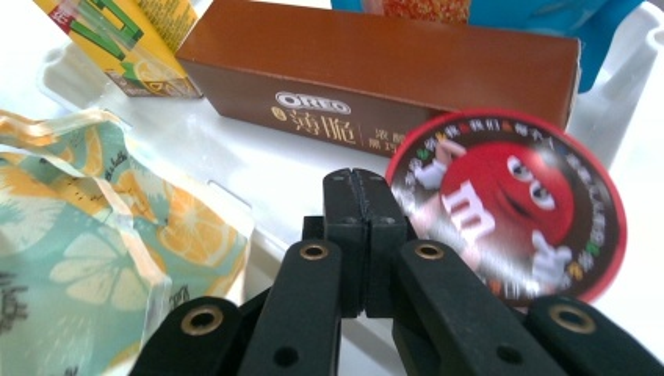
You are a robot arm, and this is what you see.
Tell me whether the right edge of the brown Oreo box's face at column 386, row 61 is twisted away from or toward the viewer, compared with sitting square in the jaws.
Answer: Toward.
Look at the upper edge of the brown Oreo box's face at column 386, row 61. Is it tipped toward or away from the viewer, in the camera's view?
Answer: Away.
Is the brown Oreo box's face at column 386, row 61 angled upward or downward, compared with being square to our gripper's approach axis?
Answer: Up.
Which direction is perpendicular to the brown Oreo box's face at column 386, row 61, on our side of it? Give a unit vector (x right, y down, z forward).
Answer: [-0.17, -0.44, -0.88]
